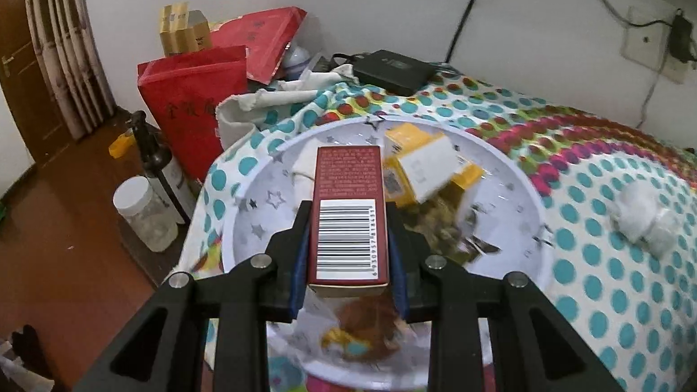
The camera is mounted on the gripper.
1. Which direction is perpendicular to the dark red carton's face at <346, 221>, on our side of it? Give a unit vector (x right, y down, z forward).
[-0.14, -0.52, -0.85]
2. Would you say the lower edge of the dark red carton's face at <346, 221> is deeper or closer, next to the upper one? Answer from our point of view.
closer
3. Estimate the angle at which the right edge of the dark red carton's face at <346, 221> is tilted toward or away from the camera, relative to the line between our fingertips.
9° toward the camera
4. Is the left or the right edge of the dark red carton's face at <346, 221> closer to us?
the right edge
